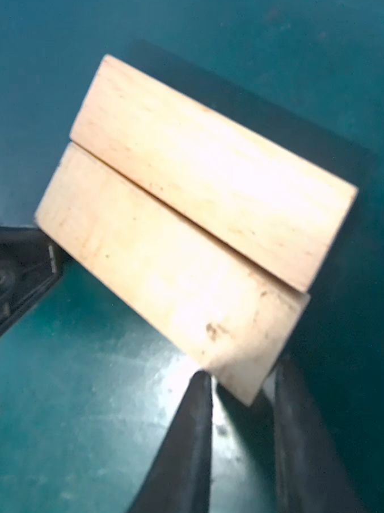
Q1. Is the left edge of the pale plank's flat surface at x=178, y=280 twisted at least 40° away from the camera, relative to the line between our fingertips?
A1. No.

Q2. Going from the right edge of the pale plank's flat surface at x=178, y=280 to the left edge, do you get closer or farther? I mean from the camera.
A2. Farther.

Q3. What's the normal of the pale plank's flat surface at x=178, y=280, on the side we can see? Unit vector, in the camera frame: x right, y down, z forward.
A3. (-0.40, 0.07, -0.91)

